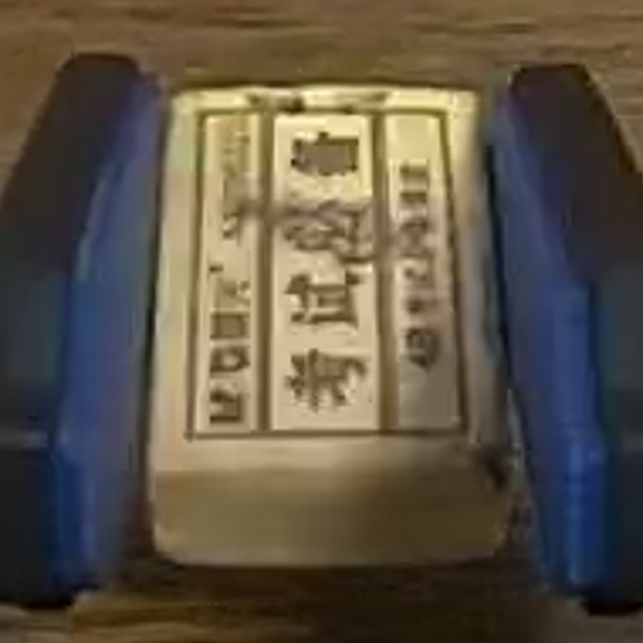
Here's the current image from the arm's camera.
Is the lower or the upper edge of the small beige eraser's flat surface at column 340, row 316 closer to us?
The lower edge.
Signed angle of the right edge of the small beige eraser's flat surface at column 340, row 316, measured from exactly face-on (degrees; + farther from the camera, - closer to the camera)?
1
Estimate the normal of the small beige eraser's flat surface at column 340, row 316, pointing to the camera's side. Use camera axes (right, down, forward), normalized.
(0.01, -0.64, -0.77)
